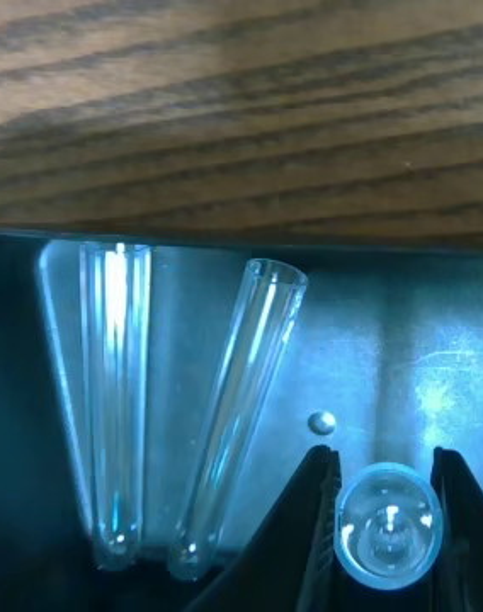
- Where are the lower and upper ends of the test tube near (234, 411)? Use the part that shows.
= (185, 580) and (277, 261)
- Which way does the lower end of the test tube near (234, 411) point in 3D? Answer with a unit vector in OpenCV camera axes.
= [-0.24, 0.89, 0.38]
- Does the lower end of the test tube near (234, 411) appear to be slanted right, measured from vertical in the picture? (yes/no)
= No.
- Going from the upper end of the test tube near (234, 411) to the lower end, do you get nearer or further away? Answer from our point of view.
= Further away.
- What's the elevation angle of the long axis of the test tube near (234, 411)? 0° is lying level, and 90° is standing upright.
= 0 degrees.
